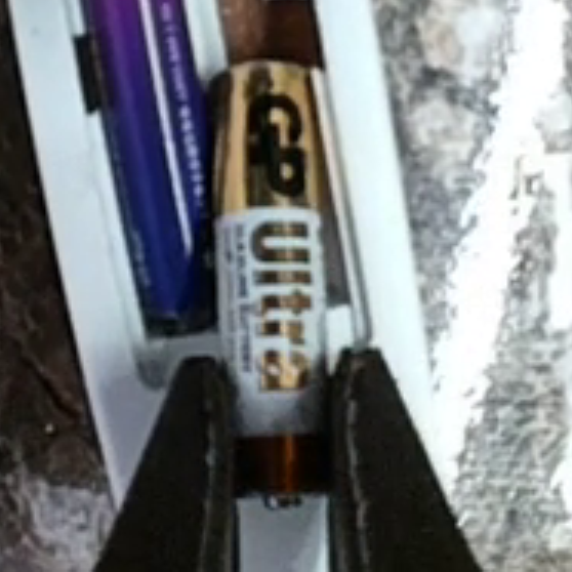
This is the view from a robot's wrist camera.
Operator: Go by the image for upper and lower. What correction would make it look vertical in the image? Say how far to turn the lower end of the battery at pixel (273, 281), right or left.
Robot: Turn it 4 deg left.
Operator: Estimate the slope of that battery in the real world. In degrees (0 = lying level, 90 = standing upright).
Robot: 25 deg.
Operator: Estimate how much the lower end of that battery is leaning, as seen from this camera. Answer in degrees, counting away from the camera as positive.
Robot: -8
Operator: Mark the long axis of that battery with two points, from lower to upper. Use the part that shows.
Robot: (287, 500) and (259, 62)
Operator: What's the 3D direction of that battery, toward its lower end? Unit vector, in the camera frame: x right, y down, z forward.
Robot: (0.07, 0.99, -0.13)
